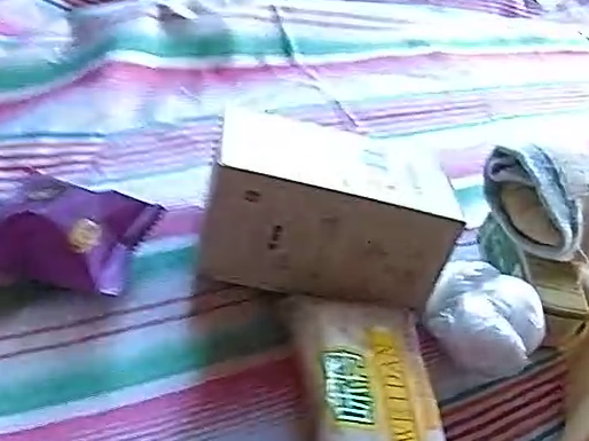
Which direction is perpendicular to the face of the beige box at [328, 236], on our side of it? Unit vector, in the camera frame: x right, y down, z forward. (0.03, 0.48, -0.88)
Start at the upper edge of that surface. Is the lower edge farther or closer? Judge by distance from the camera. Farther
